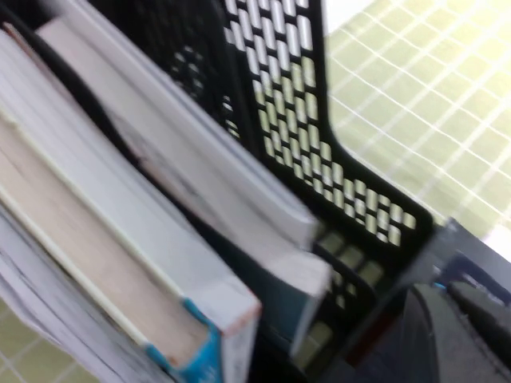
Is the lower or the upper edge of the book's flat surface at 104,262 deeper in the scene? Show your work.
Normal (right, down, forward): [0.09, -0.57, -0.82]
Result: upper
